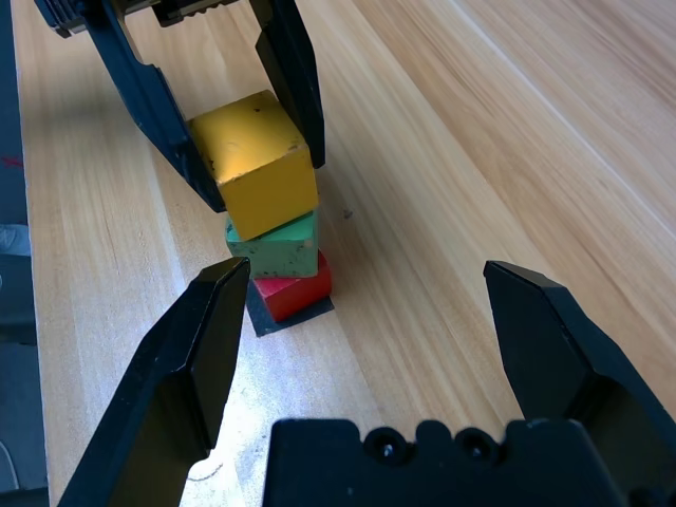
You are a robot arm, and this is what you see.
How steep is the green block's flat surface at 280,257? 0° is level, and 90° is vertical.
87 degrees
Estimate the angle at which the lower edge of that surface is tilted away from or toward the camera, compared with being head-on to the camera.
Away by 57 degrees
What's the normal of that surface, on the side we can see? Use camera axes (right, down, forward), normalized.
x=0.06, y=0.84, z=-0.55
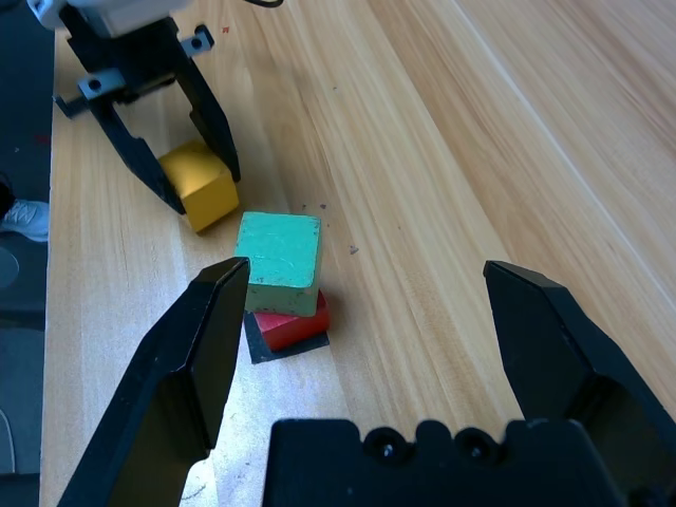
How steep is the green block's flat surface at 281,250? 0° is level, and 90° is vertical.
2 degrees
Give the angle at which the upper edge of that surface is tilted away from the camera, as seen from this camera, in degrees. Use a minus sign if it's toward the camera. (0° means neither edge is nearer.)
29
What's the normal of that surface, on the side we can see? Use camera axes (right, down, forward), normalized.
x=0.03, y=-0.48, z=-0.88
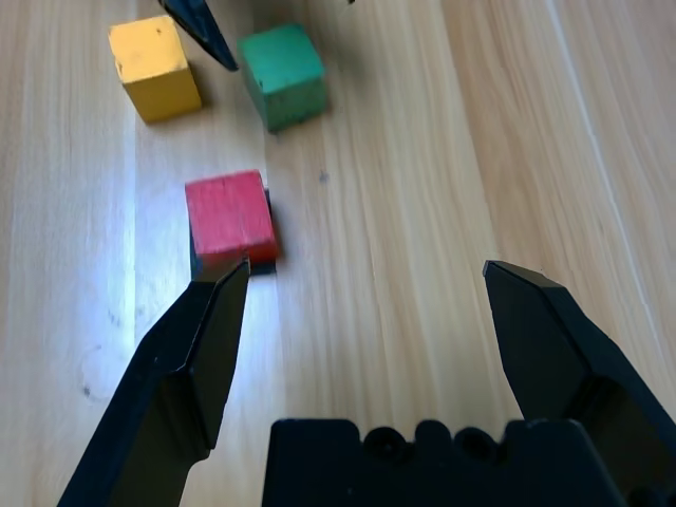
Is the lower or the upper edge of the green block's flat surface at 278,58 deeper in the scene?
Upper
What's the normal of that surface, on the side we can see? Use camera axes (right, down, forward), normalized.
x=0.11, y=-0.30, z=-0.95
